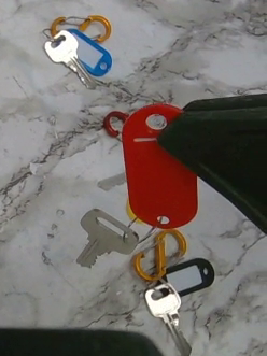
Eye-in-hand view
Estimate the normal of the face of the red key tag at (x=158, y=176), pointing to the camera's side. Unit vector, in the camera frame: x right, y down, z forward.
x=-0.16, y=0.51, z=-0.85

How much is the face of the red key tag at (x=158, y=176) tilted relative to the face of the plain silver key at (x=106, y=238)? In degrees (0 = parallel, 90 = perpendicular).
65 degrees

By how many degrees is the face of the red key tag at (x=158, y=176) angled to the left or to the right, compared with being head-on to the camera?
Left by 8 degrees

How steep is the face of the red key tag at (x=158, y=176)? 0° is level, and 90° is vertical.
67 degrees

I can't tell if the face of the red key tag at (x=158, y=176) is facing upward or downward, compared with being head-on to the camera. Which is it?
Down

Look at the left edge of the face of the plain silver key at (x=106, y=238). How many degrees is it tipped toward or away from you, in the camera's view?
Toward by 33 degrees

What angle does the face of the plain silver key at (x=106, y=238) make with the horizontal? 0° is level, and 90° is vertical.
1 degree

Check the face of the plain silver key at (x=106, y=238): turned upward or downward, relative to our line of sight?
Up

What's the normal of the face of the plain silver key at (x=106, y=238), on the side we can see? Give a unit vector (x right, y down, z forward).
x=0.57, y=-0.28, z=-0.77

